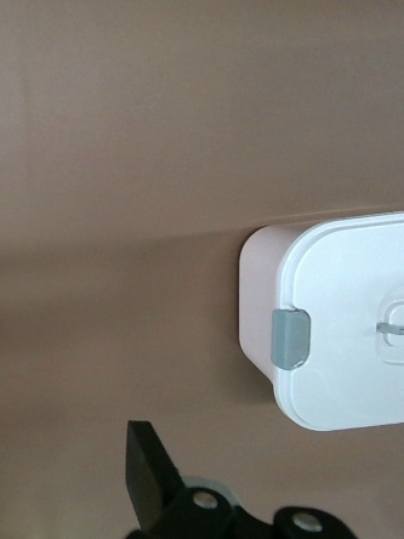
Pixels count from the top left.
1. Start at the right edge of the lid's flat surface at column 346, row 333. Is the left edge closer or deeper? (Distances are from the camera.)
Closer
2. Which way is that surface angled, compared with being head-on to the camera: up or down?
Down
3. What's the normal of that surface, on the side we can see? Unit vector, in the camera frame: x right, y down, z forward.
[0.42, 0.24, -0.88]
